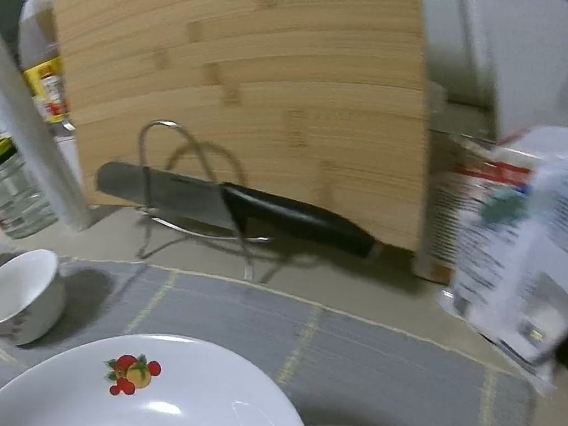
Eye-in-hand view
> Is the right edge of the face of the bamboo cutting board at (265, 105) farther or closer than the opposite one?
Closer
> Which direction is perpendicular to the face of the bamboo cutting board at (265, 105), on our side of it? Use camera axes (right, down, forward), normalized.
[-0.42, 0.22, -0.88]
